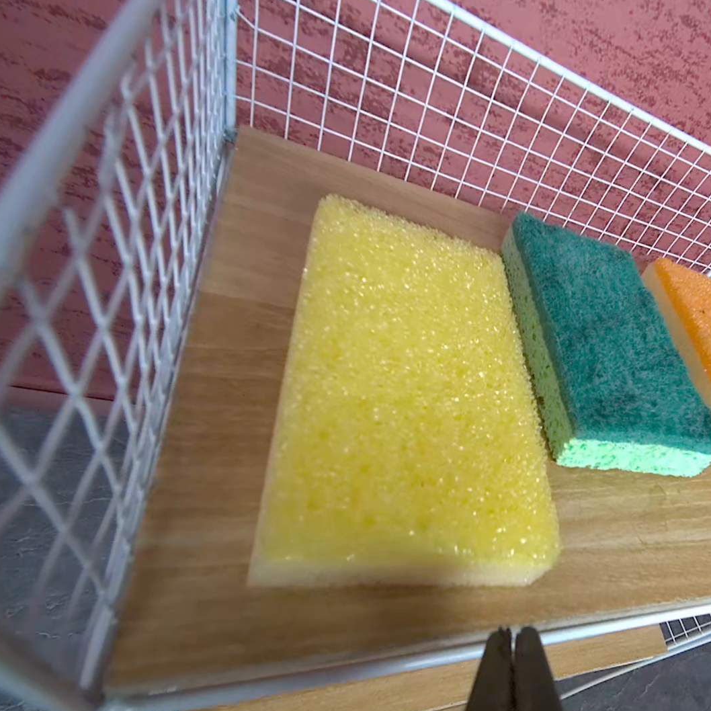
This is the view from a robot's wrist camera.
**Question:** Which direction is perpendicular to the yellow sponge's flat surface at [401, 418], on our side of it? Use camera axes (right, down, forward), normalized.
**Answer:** (0.19, -0.64, -0.74)

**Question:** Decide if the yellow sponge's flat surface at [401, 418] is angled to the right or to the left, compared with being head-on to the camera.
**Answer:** right

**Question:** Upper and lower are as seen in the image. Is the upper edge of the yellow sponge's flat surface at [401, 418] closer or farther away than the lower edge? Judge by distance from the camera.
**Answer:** farther away

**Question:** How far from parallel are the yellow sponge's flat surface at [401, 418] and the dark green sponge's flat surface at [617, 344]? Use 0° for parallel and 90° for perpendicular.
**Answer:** 2°

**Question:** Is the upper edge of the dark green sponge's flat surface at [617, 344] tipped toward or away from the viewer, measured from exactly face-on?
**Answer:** away

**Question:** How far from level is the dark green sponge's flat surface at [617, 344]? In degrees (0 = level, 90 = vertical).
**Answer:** 2°

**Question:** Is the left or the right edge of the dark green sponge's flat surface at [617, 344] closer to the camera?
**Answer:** left

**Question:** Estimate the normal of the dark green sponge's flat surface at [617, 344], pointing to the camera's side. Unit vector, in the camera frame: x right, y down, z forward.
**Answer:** (0.18, -0.67, -0.72)

